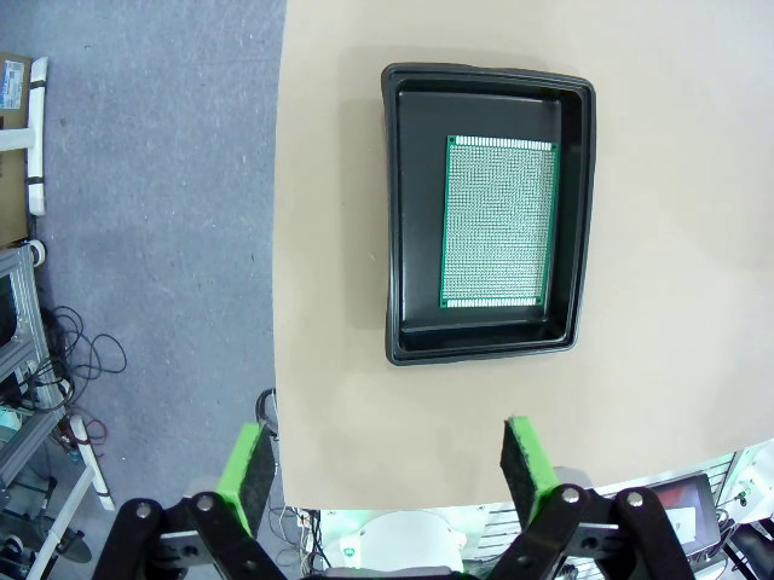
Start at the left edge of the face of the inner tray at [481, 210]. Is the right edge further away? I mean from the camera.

Yes

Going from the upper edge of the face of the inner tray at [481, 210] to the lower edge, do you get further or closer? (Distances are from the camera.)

Further

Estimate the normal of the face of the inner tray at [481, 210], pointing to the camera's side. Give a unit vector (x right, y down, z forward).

[0.09, 0.34, -0.94]

